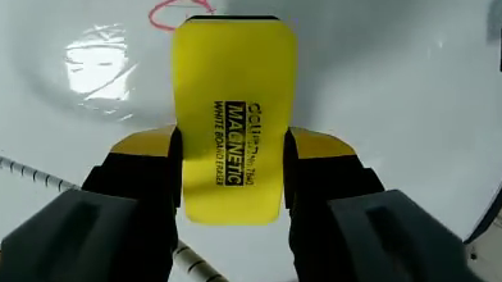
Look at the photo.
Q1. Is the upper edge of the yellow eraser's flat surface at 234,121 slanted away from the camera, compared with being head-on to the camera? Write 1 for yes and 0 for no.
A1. 0

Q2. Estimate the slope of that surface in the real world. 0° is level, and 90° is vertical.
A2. 3 degrees.

